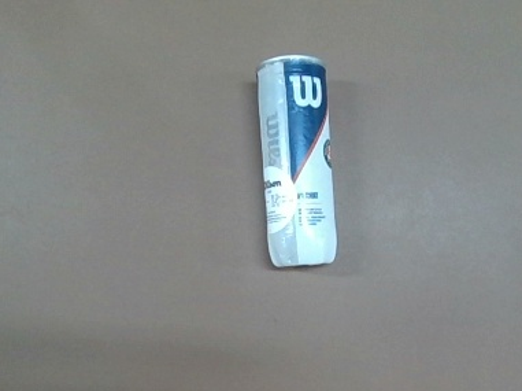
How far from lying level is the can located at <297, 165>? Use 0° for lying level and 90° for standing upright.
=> 0°
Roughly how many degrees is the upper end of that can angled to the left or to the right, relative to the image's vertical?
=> left by 4°
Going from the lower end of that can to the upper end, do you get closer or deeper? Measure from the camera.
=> deeper
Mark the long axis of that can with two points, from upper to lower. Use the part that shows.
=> <290, 55> and <304, 264>
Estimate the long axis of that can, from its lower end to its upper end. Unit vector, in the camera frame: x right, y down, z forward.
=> [-0.07, -0.99, 0.12]
